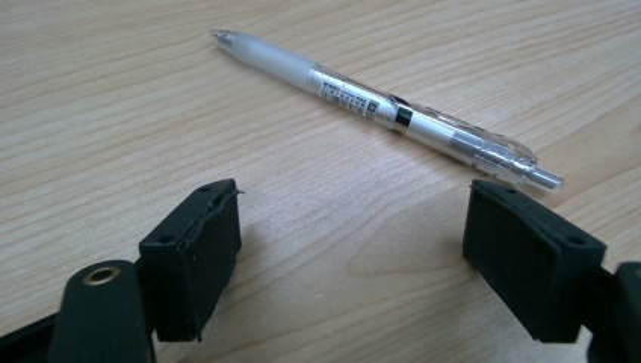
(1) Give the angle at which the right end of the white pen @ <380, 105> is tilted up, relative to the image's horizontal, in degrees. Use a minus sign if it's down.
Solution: -23
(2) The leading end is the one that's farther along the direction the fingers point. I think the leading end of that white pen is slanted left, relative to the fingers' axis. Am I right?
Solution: yes
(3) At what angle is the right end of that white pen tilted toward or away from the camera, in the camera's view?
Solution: 14 deg toward
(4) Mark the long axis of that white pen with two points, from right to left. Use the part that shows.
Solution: <563, 184> and <211, 34>
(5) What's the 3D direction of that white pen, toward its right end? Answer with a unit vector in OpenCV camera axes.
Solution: (0.86, 0.44, -0.25)
